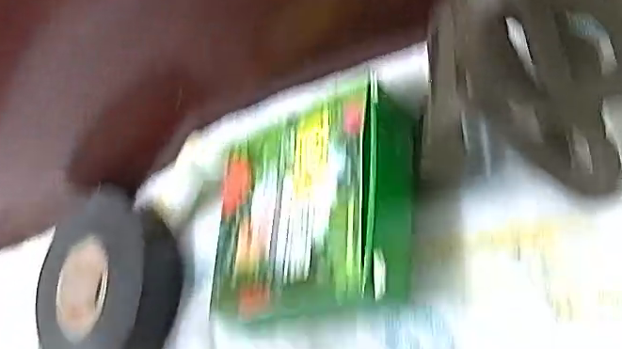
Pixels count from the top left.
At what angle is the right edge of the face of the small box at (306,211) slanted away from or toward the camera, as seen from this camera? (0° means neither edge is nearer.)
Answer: Toward by 45°
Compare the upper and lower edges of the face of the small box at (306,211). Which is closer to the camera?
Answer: Lower
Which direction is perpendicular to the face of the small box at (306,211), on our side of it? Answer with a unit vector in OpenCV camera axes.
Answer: x=-0.69, y=-0.21, z=-0.69
